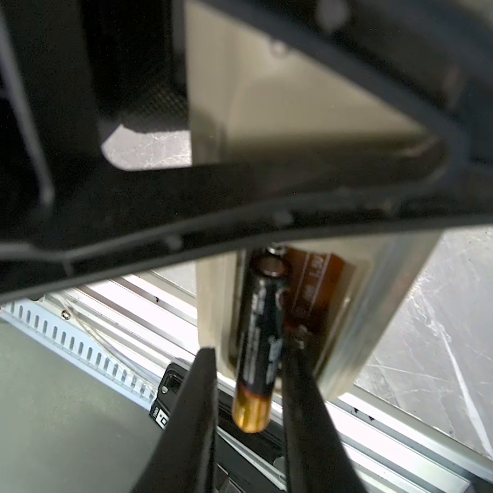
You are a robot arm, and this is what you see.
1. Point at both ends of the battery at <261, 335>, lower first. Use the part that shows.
<250, 433> and <271, 252>
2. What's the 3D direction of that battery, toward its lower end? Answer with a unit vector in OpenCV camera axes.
[-0.08, 0.84, 0.54]
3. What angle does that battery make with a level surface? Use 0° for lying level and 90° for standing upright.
4 deg
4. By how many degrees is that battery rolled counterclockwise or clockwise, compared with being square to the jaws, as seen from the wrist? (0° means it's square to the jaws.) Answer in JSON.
{"direction": "CW", "degrees": 5}
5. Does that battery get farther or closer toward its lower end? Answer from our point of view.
farther
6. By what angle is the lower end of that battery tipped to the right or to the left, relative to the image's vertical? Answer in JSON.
{"direction": "left", "degrees": 7}
